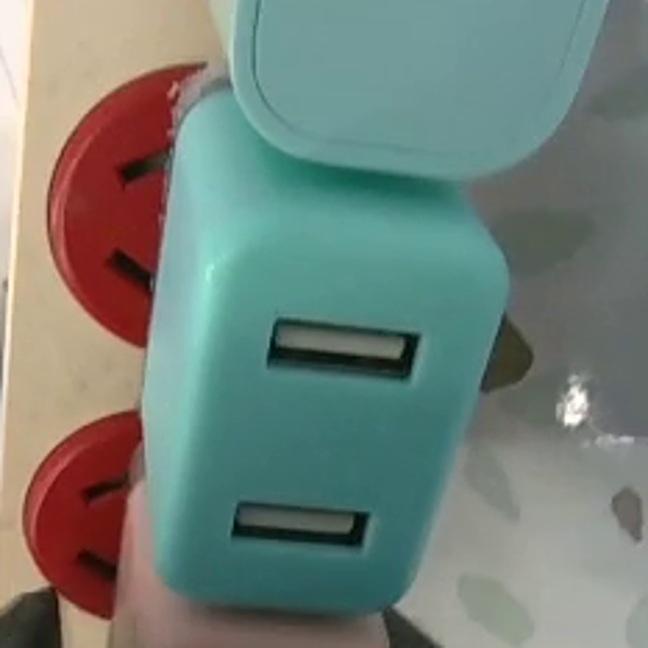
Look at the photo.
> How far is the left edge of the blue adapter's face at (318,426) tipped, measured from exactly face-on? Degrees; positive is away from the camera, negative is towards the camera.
-5
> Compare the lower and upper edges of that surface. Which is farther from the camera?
lower
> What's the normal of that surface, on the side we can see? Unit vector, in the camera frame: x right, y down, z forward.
(0.08, 0.41, -0.91)
